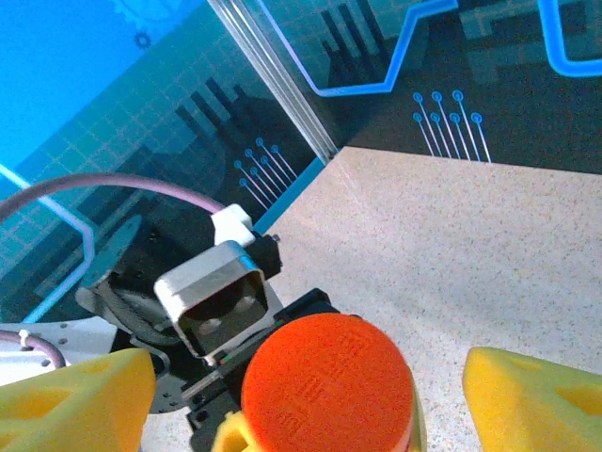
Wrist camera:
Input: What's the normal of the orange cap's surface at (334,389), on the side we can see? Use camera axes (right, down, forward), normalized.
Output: [-0.08, -0.70, -0.71]
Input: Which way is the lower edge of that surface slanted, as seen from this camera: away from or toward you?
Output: Toward.
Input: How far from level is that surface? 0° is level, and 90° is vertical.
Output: 29°.
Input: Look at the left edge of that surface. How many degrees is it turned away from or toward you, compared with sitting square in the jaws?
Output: Away by 4°.
